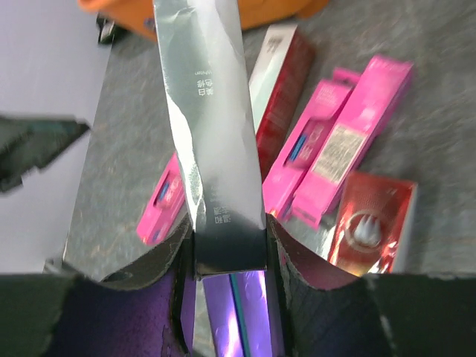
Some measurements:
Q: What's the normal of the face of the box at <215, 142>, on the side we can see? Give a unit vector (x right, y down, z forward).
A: [0.07, -0.01, -1.00]
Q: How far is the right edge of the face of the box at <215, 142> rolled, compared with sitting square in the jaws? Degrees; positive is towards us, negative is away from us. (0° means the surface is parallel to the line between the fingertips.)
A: -4
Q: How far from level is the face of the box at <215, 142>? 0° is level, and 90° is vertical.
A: 43 deg.
